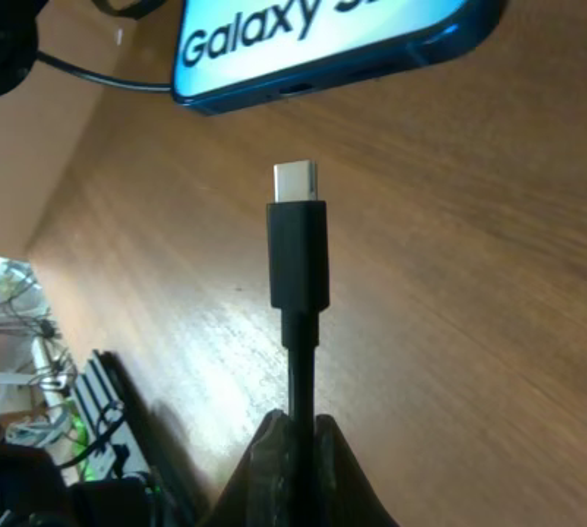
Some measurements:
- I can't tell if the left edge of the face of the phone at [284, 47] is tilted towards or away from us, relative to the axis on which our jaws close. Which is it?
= Away from us.
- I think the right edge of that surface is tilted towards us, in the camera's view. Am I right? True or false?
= True.
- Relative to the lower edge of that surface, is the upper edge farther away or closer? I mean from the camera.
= Farther away.
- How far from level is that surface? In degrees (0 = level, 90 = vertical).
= 9 degrees.
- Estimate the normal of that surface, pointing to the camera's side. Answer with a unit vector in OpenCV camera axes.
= x=-0.65, y=-0.10, z=-0.75
